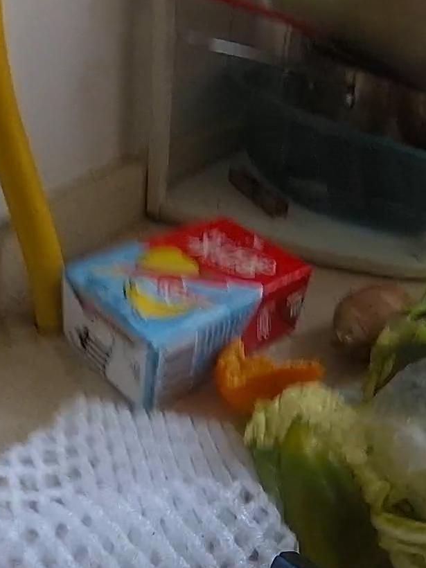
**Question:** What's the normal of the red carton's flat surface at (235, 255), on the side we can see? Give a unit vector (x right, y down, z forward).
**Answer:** (0.15, -0.82, -0.56)

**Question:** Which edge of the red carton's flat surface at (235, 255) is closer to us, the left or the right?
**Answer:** Left

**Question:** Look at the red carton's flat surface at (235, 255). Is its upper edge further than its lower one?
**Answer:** Yes

